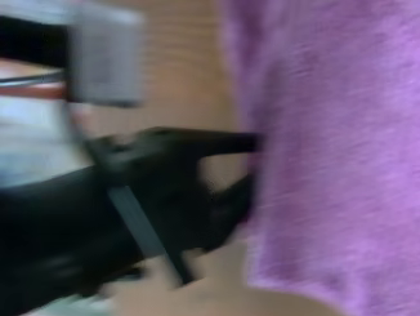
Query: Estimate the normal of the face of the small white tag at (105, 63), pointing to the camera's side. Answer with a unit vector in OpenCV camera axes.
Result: x=0.22, y=0.09, z=-0.97
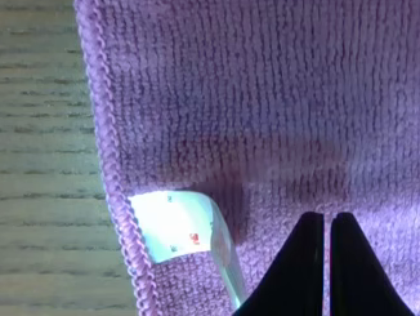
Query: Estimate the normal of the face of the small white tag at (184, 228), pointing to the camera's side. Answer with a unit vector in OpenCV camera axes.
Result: x=-0.24, y=0.37, z=-0.90
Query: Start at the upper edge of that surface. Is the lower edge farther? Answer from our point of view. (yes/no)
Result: yes
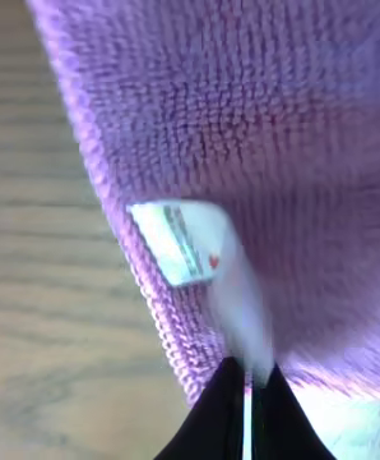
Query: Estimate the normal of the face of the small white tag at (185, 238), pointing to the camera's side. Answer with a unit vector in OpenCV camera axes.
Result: x=-0.27, y=0.52, z=-0.81
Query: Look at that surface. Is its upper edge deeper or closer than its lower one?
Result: closer
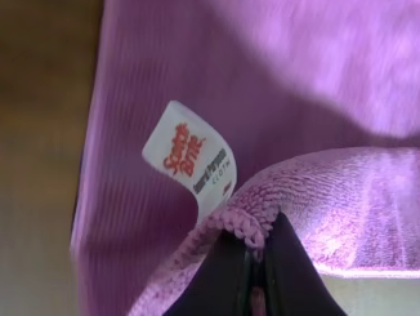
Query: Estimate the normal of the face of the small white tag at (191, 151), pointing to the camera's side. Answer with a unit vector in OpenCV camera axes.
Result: x=0.43, y=0.10, z=-0.90
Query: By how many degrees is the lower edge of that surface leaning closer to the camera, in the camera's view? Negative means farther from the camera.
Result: -6
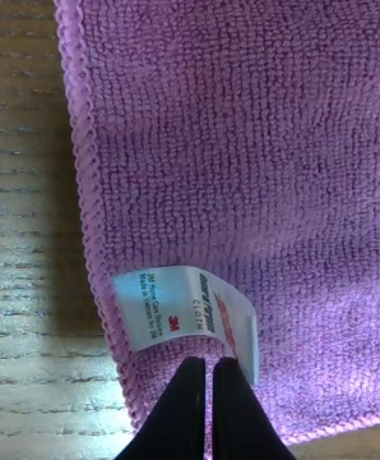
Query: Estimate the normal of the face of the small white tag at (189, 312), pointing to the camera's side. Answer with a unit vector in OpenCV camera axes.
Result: x=0.10, y=0.14, z=-0.98
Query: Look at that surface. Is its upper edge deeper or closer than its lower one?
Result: closer
